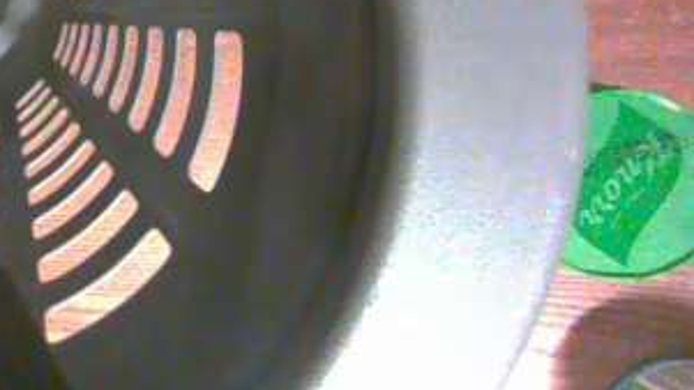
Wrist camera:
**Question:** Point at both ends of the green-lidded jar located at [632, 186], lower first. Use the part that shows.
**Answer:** [616, 280] and [649, 92]

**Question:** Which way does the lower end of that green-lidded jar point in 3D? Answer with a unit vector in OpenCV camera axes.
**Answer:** x=-0.18, y=0.96, z=0.20

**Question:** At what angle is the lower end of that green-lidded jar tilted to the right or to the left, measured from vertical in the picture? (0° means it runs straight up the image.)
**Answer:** 10° to the left

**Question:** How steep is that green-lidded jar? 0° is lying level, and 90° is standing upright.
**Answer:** 1°

